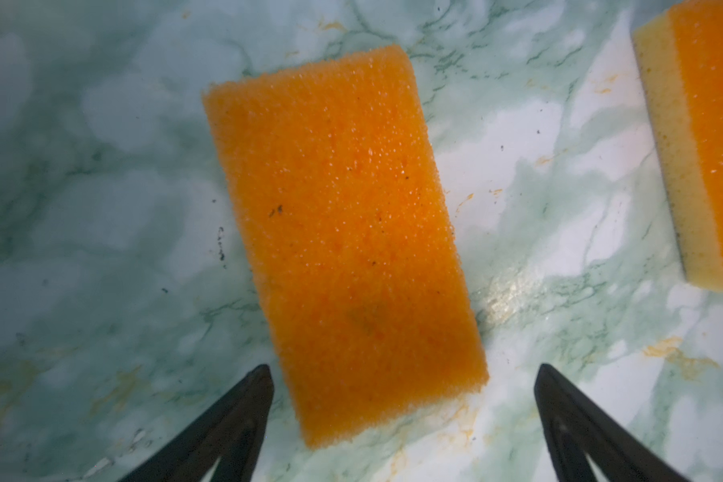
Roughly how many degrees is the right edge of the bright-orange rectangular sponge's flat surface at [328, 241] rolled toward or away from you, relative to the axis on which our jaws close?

6° away

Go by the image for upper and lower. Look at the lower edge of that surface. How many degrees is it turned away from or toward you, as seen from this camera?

5° away

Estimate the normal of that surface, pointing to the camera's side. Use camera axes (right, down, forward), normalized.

x=-0.03, y=0.09, z=-1.00

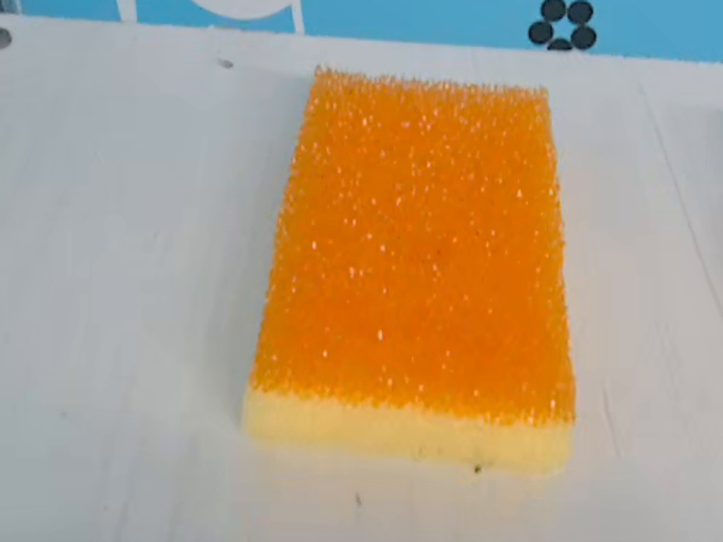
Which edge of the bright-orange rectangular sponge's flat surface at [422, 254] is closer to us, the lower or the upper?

lower

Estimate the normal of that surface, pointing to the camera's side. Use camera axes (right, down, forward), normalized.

x=0.05, y=-0.74, z=-0.67

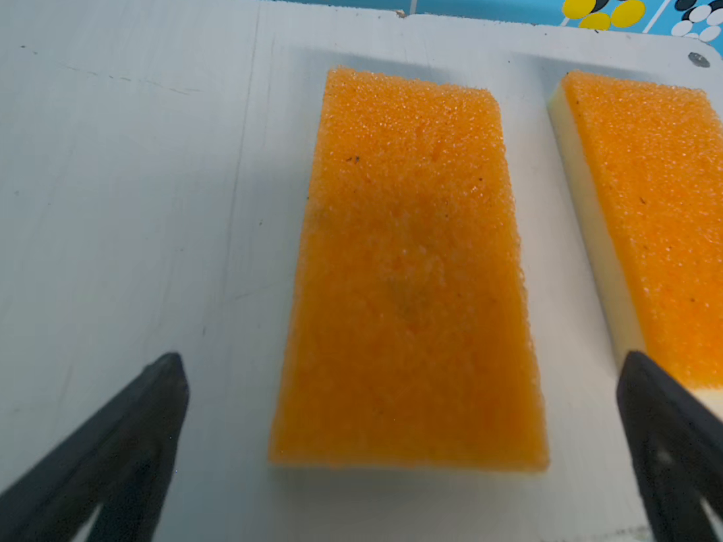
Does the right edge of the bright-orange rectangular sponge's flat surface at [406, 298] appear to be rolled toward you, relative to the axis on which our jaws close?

nope

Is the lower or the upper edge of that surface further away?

upper

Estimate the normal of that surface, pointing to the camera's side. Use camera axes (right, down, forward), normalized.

x=0.10, y=-0.37, z=-0.92

